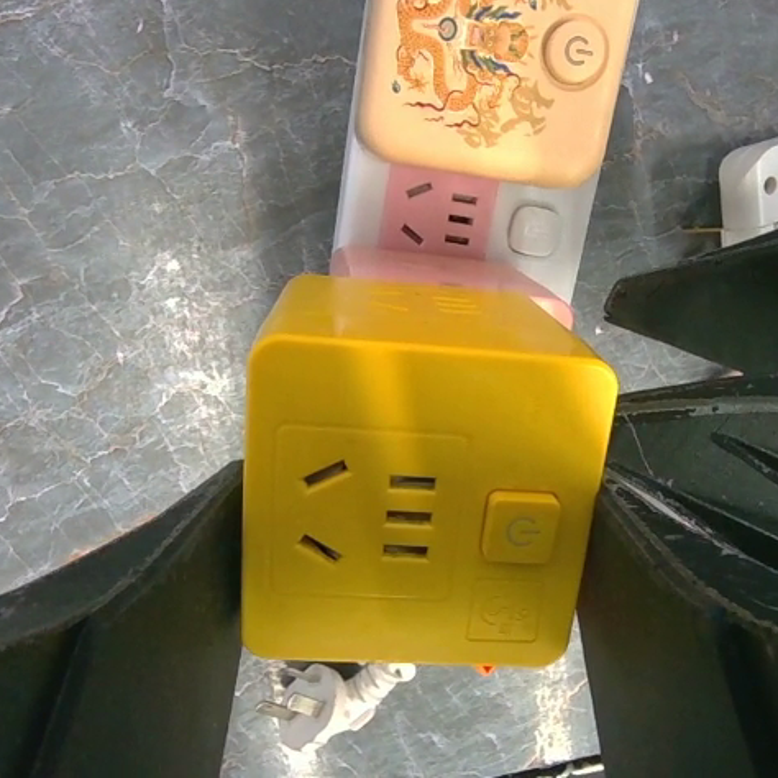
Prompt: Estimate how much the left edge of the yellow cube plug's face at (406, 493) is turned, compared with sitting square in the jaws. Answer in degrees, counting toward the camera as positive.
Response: 5

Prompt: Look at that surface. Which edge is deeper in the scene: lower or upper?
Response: the lower edge

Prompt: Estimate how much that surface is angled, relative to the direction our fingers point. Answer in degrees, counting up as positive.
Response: 34

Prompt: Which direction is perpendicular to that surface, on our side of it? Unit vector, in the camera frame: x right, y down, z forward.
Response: [0.04, 0.29, -0.96]

